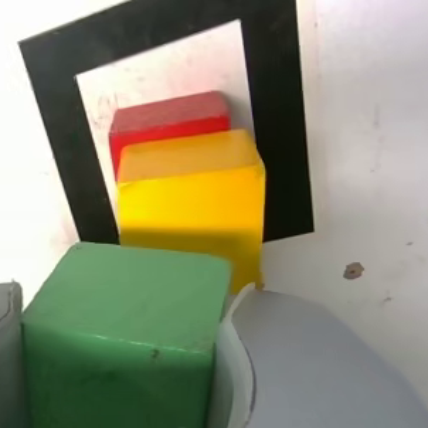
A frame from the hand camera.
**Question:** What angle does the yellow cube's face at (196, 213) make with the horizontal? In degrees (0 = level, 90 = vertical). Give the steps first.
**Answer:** Normal (right, down, forward): x=-0.03, y=0.27, z=-0.96
Up: x=0.09, y=0.37, z=-0.92
Result: 9 degrees

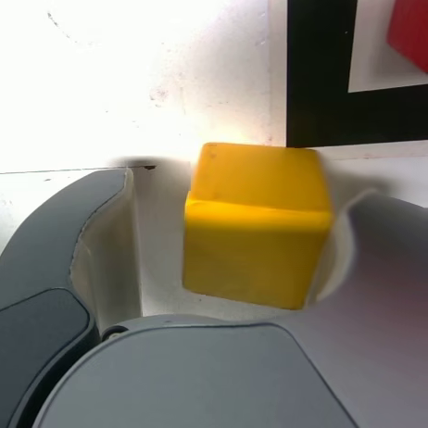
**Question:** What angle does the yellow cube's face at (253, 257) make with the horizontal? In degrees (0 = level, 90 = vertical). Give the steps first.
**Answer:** Normal (right, down, forward): x=-0.13, y=0.60, z=-0.79
Up: x=-0.11, y=0.58, z=-0.81
Result: 3 degrees

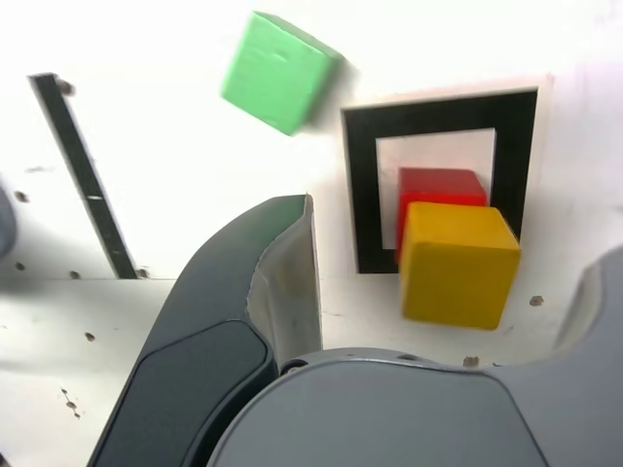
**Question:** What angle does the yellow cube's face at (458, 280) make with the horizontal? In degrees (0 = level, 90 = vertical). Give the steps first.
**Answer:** Normal (right, down, forward): x=-0.21, y=0.45, z=-0.87
Up: x=-0.18, y=0.46, z=-0.87
Result: 2 degrees

